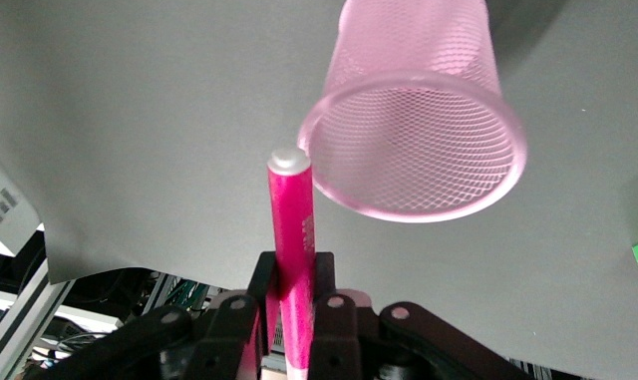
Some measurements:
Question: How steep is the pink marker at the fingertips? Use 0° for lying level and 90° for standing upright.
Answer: 23 degrees

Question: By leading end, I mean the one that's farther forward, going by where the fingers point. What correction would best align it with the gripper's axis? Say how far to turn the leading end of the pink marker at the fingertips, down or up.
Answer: Turn it 70 degrees up

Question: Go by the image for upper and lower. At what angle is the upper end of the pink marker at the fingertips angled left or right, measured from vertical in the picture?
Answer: 3 degrees left

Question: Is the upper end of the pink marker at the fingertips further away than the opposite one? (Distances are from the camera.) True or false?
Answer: False

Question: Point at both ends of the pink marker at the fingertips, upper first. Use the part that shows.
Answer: (289, 148) and (301, 379)

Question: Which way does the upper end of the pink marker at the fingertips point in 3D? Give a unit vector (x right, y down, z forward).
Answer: [-0.01, -0.85, -0.53]

